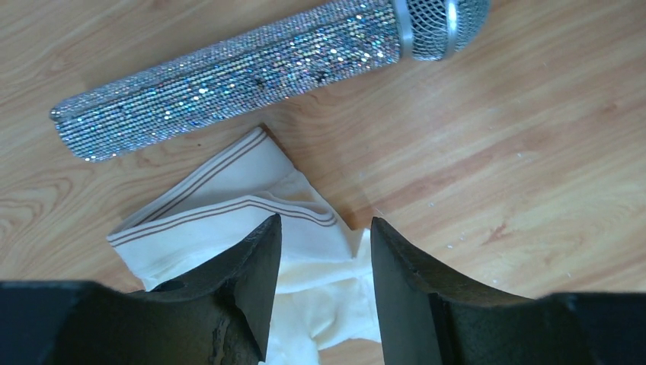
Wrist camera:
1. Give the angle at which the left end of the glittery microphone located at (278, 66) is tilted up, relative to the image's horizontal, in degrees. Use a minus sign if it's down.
-16
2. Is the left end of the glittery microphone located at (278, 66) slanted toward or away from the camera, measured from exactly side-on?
away
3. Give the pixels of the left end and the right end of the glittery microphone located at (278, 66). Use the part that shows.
(57, 131) and (489, 6)
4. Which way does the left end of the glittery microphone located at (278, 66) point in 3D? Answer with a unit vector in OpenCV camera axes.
(-0.96, 0.24, 0.11)
